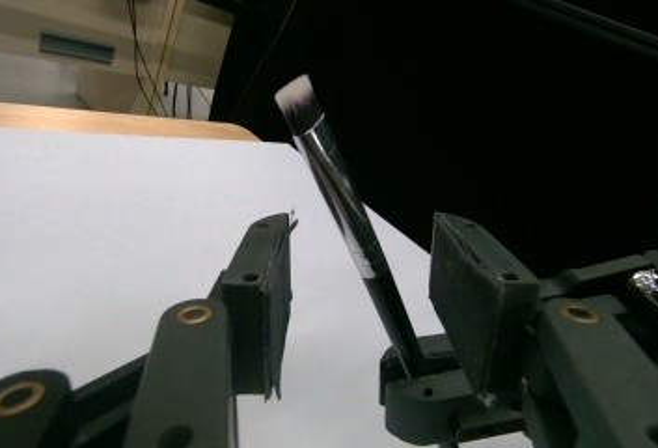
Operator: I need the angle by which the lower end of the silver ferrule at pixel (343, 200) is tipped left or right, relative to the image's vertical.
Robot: Right by 24°
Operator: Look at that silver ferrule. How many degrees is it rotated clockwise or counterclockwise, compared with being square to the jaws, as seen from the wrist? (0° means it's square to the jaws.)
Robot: Counterclockwise by 23°
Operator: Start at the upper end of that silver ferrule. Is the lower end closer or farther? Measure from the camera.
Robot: Farther
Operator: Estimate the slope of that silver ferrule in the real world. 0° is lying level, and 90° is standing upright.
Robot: 43°
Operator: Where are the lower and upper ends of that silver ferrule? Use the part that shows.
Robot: (376, 276) and (309, 124)
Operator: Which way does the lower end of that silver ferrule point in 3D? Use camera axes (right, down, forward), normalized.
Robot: (0.37, 0.78, 0.49)
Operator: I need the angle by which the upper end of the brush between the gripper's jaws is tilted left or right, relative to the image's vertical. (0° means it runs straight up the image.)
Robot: Left by 24°
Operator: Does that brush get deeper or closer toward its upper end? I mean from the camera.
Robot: Closer
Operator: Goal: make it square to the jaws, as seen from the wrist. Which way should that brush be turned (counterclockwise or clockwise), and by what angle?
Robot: Turn it clockwise by 23°
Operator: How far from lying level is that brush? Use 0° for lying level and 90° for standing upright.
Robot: 43°
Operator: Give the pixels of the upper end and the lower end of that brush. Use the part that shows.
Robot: (290, 80) and (419, 376)
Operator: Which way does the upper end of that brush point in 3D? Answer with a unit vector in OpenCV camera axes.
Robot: (-0.37, -0.78, -0.50)
